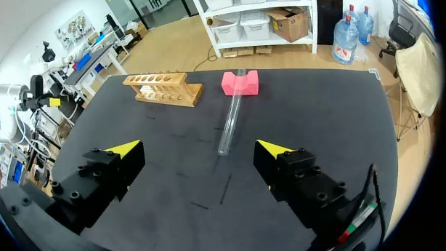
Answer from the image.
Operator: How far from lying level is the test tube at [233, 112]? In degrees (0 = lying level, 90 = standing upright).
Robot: 10°
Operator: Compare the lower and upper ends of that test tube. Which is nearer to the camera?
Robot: Lower
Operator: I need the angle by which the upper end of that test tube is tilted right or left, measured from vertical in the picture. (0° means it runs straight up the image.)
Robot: Right by 11°
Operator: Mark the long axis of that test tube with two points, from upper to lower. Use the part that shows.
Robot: [240, 68] and [223, 155]
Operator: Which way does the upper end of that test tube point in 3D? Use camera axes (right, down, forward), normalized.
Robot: [0.21, -0.94, 0.25]
